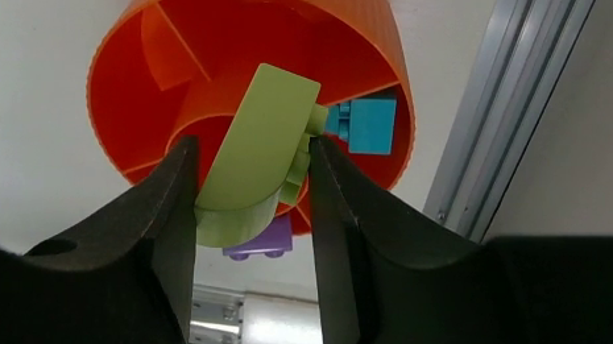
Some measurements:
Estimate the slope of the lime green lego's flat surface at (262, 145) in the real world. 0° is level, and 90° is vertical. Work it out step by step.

Normal (right, down, forward): (0.19, -0.45, -0.87)
Up: (-0.07, 0.71, -0.70)
Result: 74 deg

